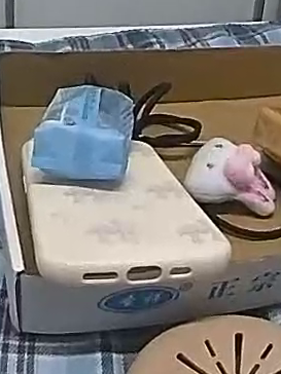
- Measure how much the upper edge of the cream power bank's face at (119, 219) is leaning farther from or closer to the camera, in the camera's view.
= farther by 66 degrees
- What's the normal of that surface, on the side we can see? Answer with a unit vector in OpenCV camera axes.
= [0.07, -0.93, -0.36]
